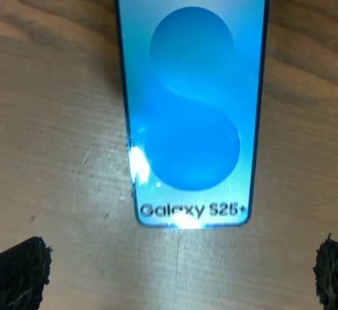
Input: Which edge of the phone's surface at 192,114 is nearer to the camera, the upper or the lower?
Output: upper
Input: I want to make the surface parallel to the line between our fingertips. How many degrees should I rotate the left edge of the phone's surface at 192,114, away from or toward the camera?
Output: turn it 2° away from the camera
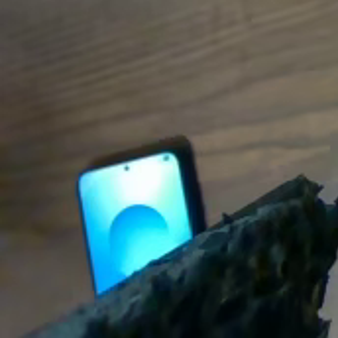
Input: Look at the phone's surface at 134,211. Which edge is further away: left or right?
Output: left
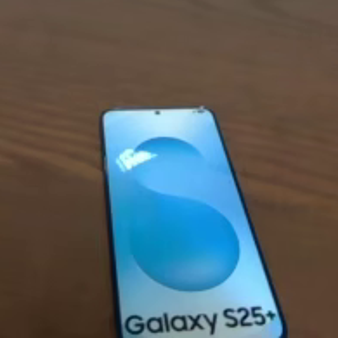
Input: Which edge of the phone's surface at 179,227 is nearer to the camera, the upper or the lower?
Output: lower
